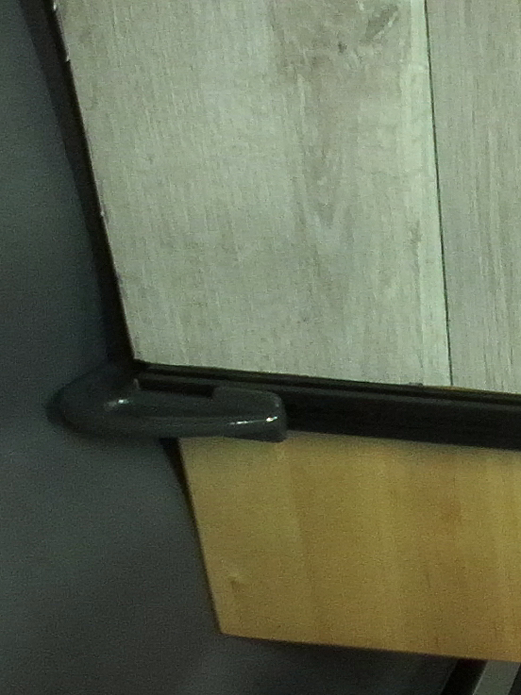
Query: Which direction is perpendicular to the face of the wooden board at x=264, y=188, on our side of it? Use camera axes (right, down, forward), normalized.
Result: x=-0.46, y=0.33, z=-0.82
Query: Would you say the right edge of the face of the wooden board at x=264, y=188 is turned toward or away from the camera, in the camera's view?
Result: Toward
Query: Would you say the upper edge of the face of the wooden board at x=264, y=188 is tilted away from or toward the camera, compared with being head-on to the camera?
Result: Toward
